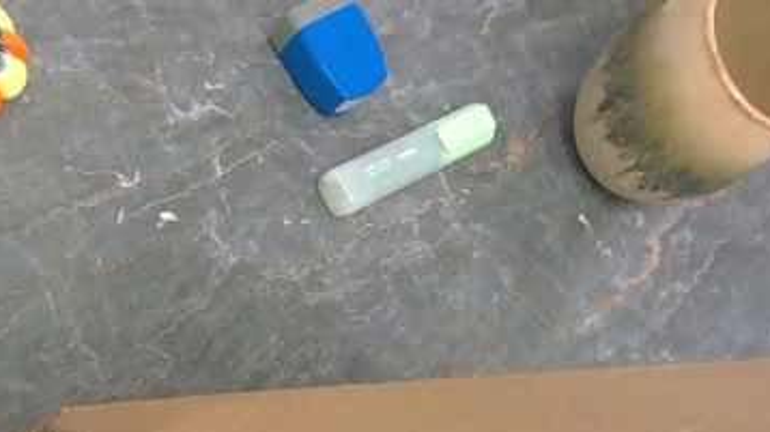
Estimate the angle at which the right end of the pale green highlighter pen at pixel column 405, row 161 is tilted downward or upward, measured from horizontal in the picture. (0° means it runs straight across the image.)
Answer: 26 deg upward.
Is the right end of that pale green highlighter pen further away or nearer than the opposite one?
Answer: Further away.
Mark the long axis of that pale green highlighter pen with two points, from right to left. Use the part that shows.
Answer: column 494, row 118 and column 323, row 200
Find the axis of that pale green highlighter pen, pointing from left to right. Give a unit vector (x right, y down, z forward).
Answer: x=0.66, y=-0.31, z=0.68
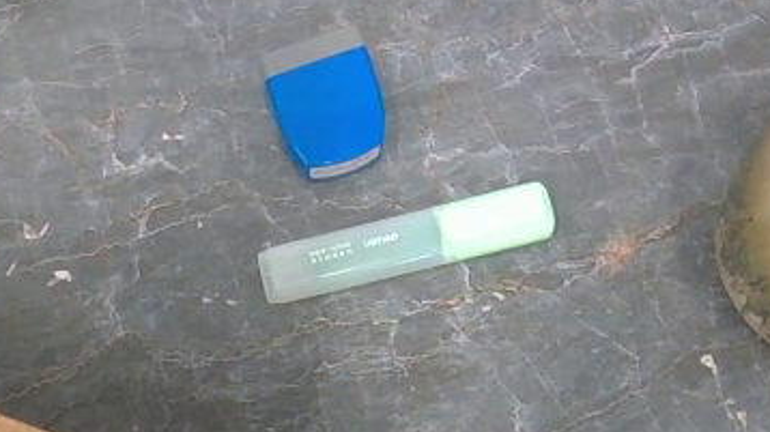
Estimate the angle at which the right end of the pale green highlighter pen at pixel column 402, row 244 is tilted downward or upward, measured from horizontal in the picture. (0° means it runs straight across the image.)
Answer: 13 deg upward.
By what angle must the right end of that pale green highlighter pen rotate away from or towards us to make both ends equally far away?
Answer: Turn it 6 deg towards us.
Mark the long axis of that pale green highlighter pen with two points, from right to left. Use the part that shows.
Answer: column 553, row 209 and column 262, row 277
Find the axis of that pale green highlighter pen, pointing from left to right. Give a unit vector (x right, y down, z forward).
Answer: x=0.97, y=-0.21, z=0.08
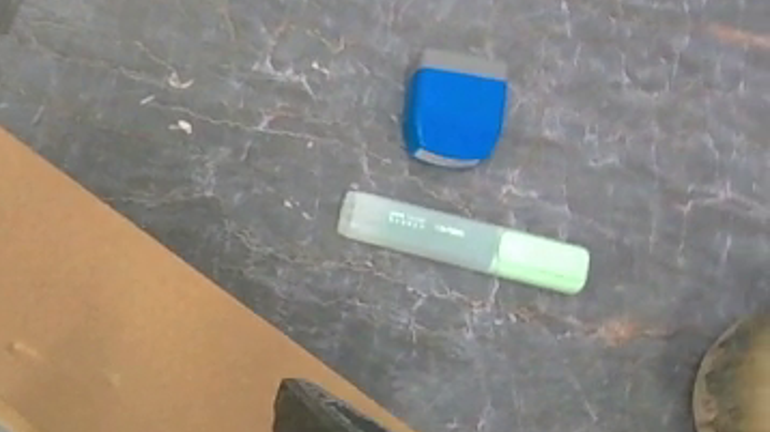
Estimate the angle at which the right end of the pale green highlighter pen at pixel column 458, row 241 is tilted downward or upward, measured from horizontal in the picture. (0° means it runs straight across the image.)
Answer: 14 deg downward.
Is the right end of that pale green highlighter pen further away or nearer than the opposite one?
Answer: Further away.
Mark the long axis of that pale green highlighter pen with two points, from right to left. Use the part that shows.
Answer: column 588, row 273 and column 341, row 212
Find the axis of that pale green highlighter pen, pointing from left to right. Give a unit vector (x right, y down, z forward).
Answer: x=0.95, y=0.26, z=0.20
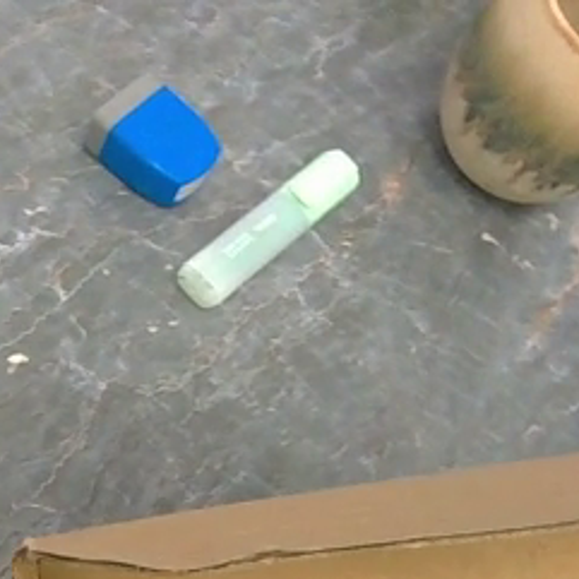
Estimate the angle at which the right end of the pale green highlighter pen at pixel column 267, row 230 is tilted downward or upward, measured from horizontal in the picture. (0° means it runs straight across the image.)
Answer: 39 deg upward.
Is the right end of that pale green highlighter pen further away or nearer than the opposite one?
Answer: Further away.
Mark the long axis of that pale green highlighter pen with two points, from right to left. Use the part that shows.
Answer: column 353, row 161 and column 187, row 295
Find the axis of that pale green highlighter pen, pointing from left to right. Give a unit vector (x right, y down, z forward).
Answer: x=0.57, y=-0.47, z=0.67
